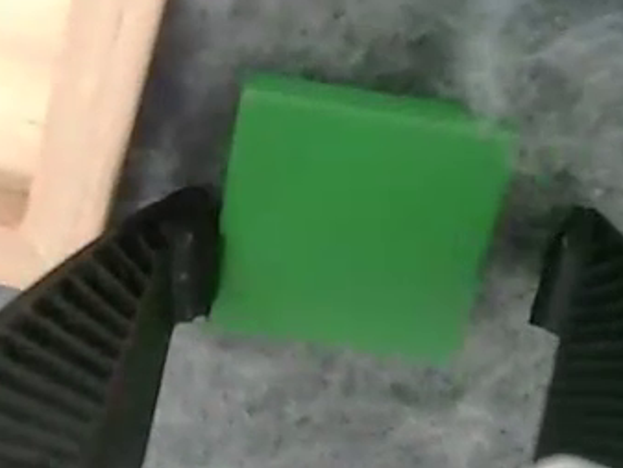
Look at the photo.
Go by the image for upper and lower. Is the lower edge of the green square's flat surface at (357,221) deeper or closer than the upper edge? deeper
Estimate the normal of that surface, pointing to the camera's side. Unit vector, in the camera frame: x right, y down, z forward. x=0.02, y=0.51, z=-0.86
